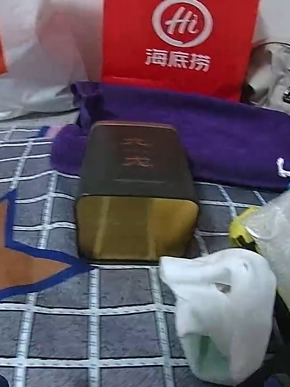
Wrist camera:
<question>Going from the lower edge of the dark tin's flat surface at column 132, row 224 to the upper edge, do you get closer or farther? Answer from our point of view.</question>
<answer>Closer.</answer>
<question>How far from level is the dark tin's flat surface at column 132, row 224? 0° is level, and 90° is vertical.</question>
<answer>89°.</answer>
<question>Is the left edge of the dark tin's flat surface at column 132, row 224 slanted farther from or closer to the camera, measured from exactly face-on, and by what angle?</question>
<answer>Closer by 1°.</answer>
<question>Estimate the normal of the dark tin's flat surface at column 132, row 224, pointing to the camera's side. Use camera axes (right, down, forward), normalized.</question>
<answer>[0.04, 0.59, -0.80]</answer>
